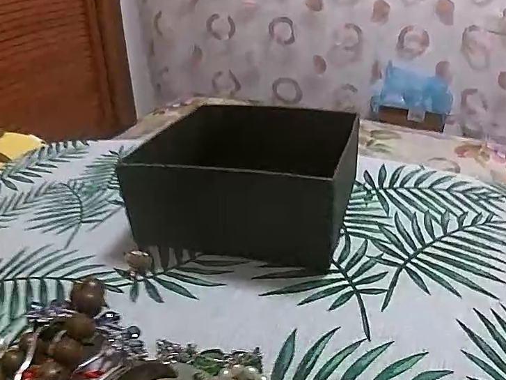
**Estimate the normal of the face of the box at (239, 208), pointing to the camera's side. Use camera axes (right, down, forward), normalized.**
x=-0.31, y=0.45, z=-0.84

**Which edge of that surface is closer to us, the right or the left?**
The right edge

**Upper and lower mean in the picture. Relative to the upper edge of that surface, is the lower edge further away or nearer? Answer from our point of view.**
Further away

